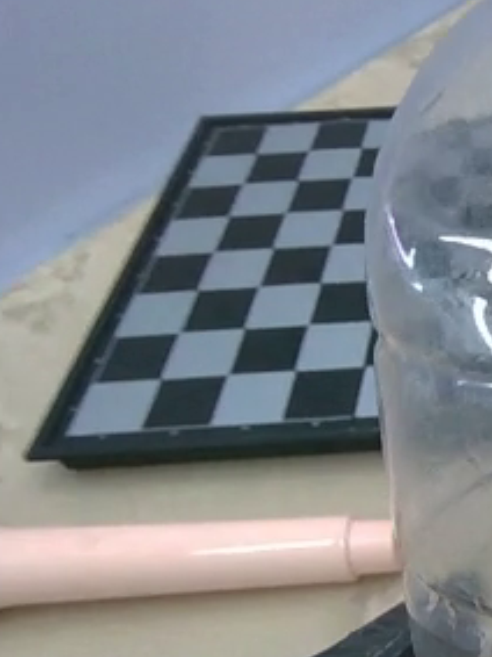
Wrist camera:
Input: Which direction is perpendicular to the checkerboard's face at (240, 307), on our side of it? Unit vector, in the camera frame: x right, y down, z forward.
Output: (-0.34, -0.72, -0.61)
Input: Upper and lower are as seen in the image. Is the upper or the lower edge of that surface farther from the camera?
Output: The upper edge.
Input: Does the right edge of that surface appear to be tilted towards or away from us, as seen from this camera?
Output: Towards us.
